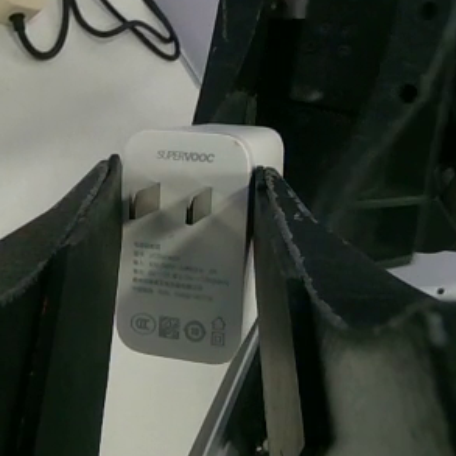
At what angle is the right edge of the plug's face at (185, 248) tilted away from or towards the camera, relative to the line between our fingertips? Towards by 7 degrees.
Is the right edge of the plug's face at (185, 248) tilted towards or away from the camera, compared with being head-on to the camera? Towards.
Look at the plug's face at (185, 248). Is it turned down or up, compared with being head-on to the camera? Down.
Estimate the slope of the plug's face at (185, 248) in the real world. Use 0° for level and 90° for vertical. 71 degrees.
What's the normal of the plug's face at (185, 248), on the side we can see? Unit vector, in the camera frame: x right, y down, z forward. (-0.12, 0.22, -0.97)
